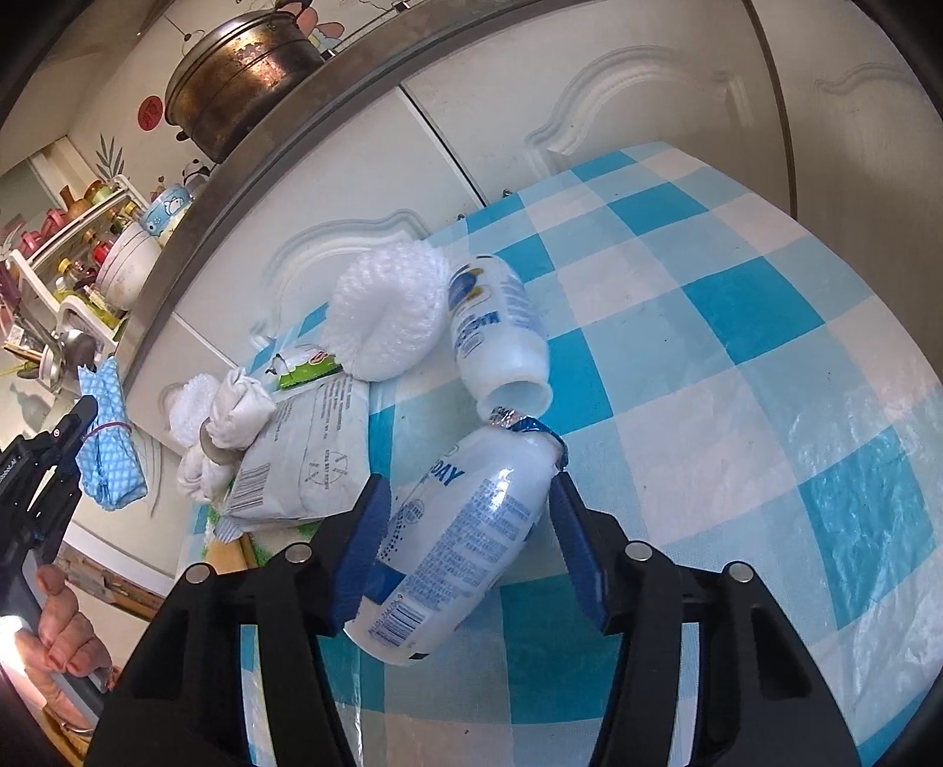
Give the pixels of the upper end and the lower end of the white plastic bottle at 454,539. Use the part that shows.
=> 527,415 and 376,657
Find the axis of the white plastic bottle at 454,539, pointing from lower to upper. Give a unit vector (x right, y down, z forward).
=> (0.51, -0.78, 0.35)
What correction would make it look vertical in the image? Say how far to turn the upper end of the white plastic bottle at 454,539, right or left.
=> turn it left by 32 degrees
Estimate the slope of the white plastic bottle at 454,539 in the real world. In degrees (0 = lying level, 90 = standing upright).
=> 2 degrees
